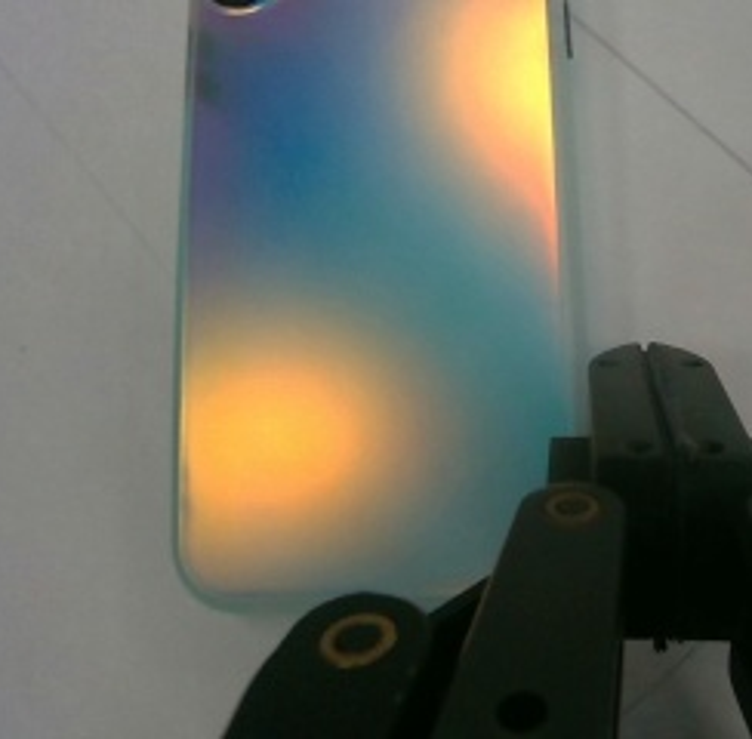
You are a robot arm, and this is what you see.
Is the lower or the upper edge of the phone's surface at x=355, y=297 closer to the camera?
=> the lower edge
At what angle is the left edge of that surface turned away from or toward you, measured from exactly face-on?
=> away from me by 28 degrees
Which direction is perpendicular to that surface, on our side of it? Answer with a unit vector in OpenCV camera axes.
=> (-0.44, -0.11, -0.89)
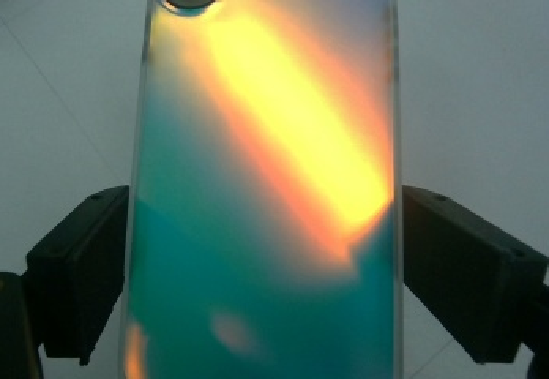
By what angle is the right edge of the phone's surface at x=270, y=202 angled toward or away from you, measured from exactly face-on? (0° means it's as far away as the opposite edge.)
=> away from me by 6 degrees
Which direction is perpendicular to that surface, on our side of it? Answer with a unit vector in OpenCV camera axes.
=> (0.11, -0.09, -0.99)
